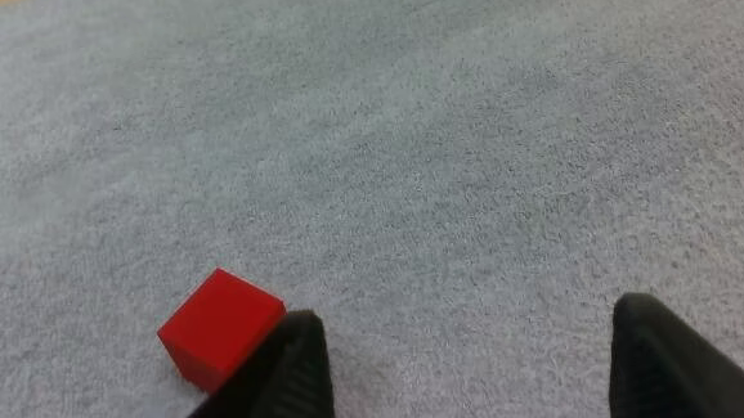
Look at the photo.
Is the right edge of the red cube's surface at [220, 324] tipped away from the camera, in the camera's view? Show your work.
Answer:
Normal (right, down, forward): x=-0.18, y=-0.64, z=-0.74
Result: No
